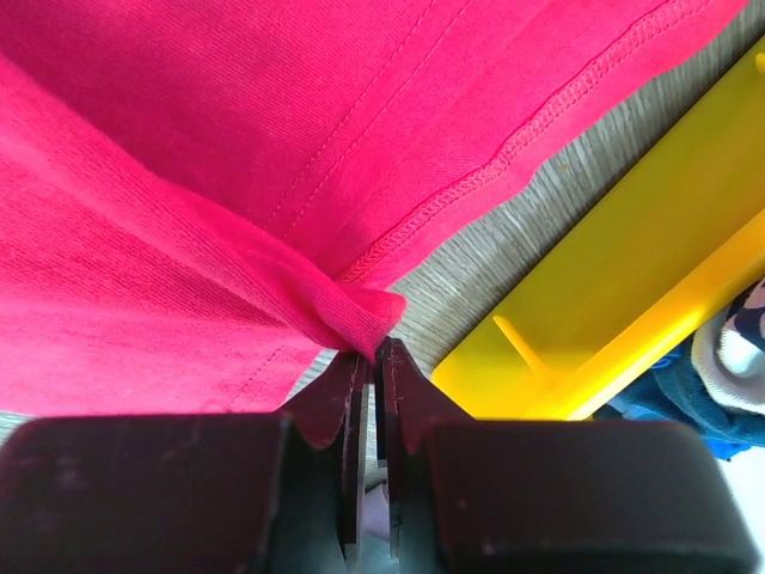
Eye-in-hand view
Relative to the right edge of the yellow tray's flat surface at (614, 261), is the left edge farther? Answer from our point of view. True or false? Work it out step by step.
Normal (right, down, forward): x=-0.74, y=-0.34, z=-0.58
Result: True

